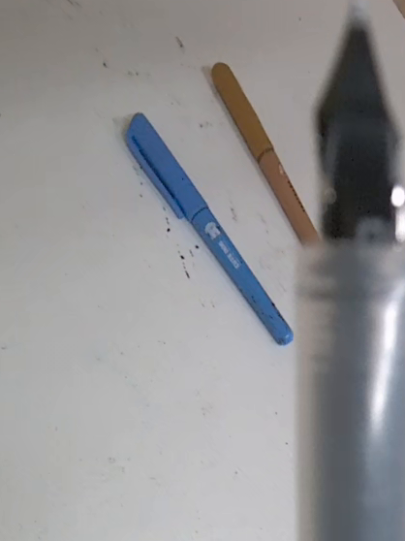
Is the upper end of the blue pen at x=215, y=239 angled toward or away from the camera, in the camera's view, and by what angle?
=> away by 17°
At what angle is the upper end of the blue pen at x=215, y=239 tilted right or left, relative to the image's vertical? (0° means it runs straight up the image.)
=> left by 36°
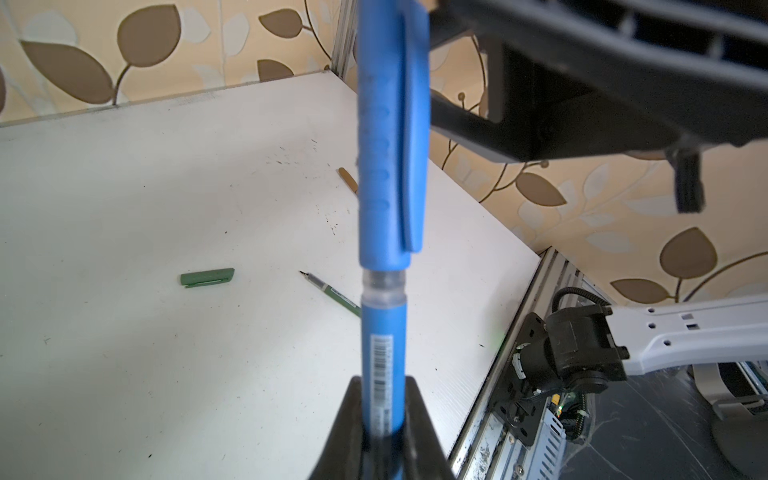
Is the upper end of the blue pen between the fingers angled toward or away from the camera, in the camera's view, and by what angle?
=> toward by 13°
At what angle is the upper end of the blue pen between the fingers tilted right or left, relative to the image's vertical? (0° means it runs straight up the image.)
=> right by 2°
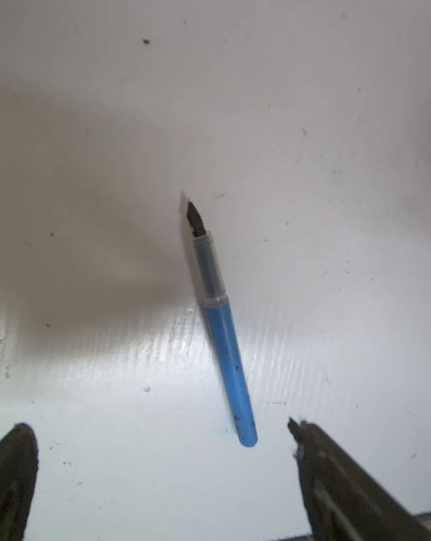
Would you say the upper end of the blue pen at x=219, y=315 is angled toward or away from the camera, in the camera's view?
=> toward
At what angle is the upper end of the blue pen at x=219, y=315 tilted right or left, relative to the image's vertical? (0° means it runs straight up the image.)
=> left by 13°
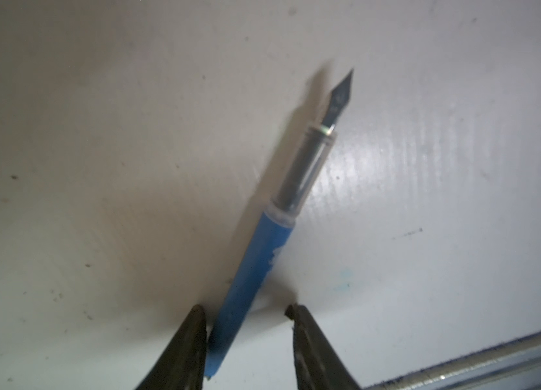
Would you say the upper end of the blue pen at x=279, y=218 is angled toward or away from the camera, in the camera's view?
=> toward
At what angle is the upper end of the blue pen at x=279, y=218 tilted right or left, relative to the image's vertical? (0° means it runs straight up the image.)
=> right by 27°
